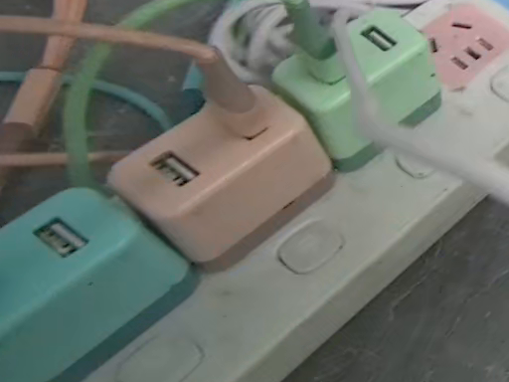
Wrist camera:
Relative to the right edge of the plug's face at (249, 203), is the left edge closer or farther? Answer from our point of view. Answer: closer
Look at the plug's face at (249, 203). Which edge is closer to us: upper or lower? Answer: the upper edge
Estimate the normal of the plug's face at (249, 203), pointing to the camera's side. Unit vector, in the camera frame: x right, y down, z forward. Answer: x=0.60, y=0.60, z=-0.53
